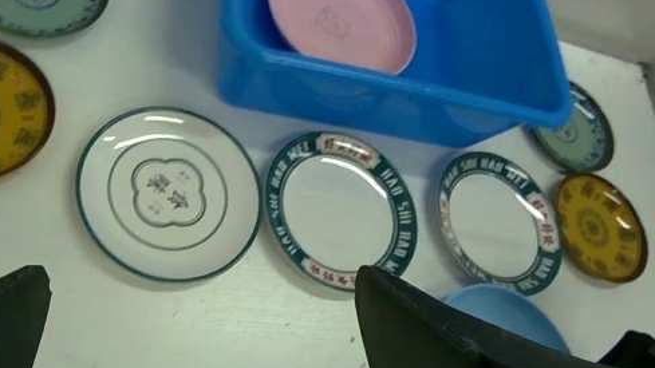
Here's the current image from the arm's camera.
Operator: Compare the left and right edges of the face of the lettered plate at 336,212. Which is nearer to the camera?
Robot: the left edge
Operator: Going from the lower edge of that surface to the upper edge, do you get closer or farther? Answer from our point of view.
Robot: farther
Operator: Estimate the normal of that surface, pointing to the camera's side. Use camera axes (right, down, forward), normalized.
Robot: (0.46, -0.38, -0.80)
